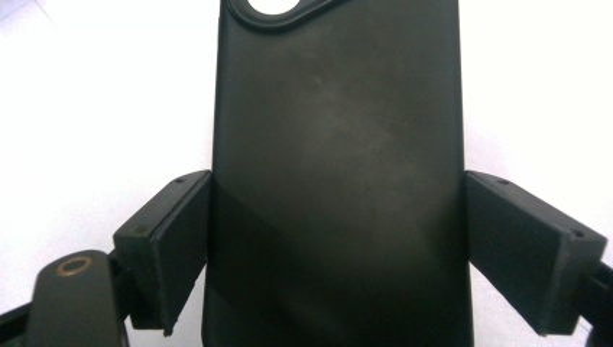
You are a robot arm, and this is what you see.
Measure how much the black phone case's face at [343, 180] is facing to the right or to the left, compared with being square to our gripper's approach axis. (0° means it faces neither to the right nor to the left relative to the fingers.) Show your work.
Normal (right, down, forward): x=-0.03, y=-0.11, z=-0.99
Fingers: x=-0.01, y=-0.31, z=0.95
Result: To the left by 3°.

